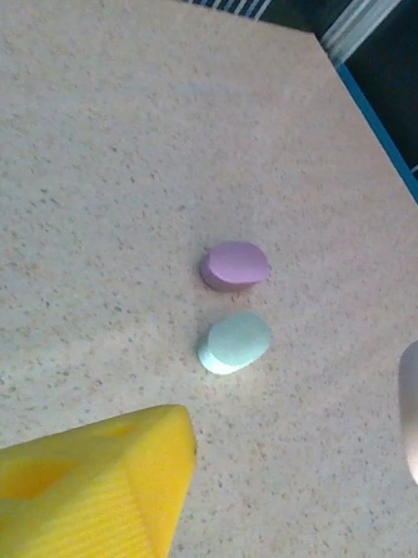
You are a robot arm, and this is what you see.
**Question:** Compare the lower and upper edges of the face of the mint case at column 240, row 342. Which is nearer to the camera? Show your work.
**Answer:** Normal (right, down, forward): [0.42, -0.43, -0.80]
Result: Lower

